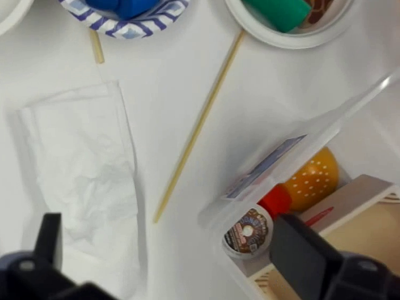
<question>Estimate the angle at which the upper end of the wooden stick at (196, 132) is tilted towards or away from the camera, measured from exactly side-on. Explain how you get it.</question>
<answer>Ends: upper (243, 29); lower (154, 223)
Axis, lower to upper (right, down, forward): [0.39, -0.91, 0.14]
Result: 11 deg away</answer>
